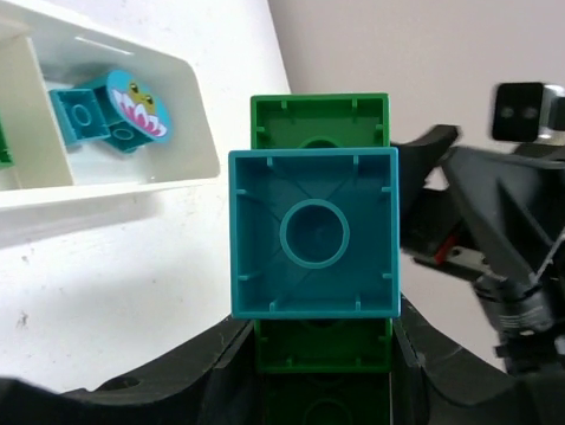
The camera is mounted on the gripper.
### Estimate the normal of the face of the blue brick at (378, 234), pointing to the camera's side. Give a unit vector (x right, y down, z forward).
[-0.21, 0.00, -0.98]

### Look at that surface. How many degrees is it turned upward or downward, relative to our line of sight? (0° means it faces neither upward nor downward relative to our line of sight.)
down by 2°

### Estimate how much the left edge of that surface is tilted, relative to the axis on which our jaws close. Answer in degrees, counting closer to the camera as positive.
-3

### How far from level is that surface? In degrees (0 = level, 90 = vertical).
79°

